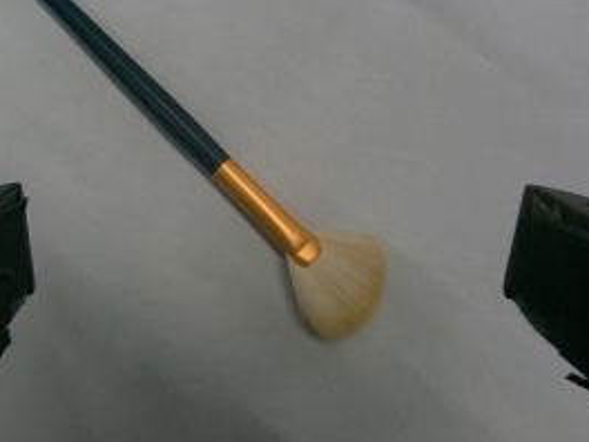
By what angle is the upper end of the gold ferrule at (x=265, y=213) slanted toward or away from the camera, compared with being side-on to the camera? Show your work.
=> Ends: upper (x=220, y=167); lower (x=312, y=260)
Axis, lower to upper (right, down, forward): (-0.70, -0.71, -0.07)
Result: 1 deg toward
